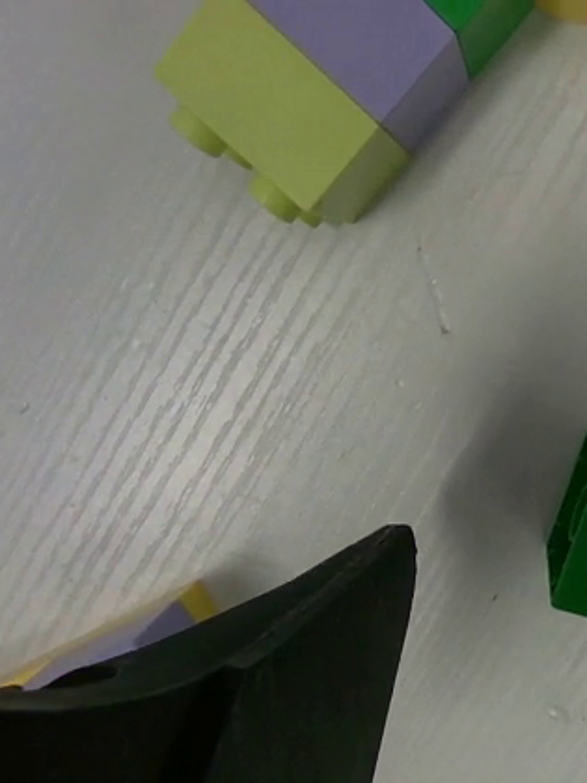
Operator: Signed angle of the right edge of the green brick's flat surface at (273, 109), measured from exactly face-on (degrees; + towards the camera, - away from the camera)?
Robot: 19
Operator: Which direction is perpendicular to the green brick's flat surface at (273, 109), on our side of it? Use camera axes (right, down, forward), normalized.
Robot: [-0.31, 0.23, -0.92]
